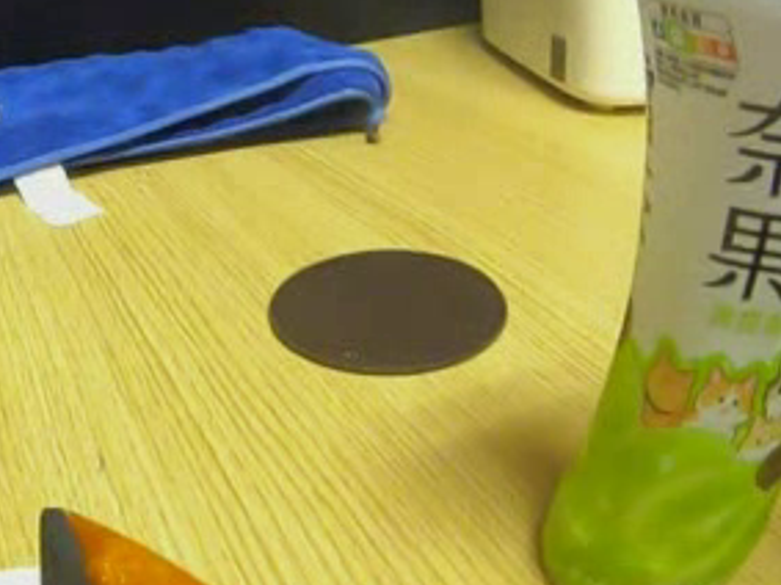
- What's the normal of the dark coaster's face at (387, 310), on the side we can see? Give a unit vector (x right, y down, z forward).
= x=-0.02, y=-0.84, z=-0.54
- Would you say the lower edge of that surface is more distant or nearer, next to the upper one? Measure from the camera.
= Nearer
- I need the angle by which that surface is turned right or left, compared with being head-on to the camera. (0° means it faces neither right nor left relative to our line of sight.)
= Left by 2°
